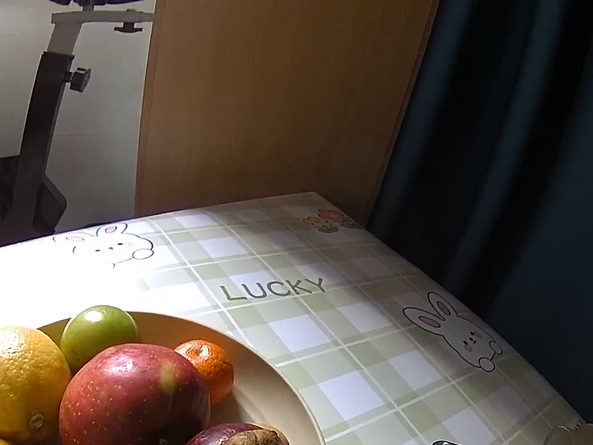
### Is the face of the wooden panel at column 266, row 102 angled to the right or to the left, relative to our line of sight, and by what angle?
5 degrees to the right

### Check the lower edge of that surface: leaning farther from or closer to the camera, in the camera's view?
Farther from the camera

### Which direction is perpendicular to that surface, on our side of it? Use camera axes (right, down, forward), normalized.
x=0.13, y=0.45, z=-0.88

